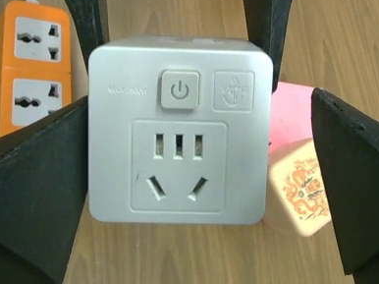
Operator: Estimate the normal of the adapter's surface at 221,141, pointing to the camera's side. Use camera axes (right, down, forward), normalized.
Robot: [-0.03, 0.30, -0.95]
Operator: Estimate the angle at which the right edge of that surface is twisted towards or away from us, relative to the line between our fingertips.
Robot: 3 degrees away
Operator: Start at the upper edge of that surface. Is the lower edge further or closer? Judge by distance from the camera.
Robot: further
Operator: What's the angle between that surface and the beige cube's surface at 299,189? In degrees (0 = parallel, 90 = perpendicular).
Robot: 27 degrees
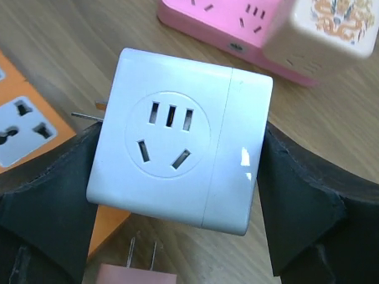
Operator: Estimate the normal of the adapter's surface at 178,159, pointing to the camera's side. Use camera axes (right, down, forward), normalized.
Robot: [-0.04, -0.04, -1.00]
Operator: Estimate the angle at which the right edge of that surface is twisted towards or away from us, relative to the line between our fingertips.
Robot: 1 degree towards
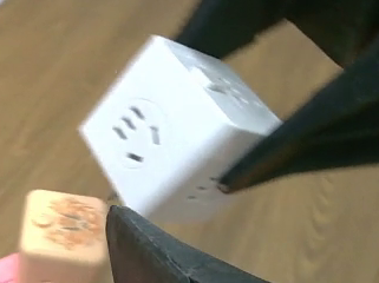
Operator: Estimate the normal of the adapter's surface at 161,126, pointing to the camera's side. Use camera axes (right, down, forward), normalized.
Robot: [-0.54, -0.10, -0.83]
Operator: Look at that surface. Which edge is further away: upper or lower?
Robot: upper
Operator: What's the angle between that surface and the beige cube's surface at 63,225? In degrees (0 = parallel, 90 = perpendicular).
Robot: 64 degrees
